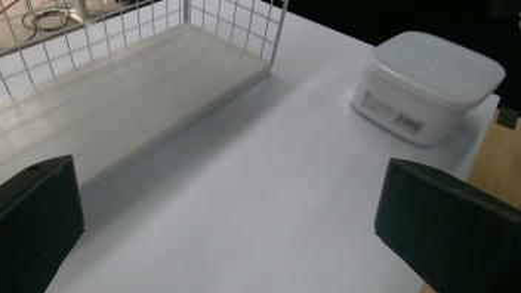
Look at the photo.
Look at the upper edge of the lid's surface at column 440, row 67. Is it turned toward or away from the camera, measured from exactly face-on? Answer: away
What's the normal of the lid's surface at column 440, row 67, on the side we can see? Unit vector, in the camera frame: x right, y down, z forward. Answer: x=0.17, y=-0.68, z=-0.72
